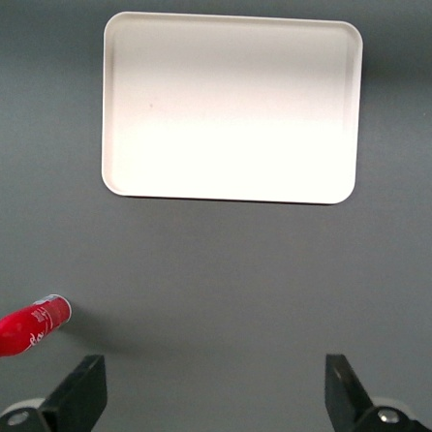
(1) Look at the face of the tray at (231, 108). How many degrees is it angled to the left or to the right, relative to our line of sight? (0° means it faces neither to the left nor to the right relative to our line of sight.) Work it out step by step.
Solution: Normal (right, down, forward): (-0.03, 0.04, -1.00)
Result: 0°
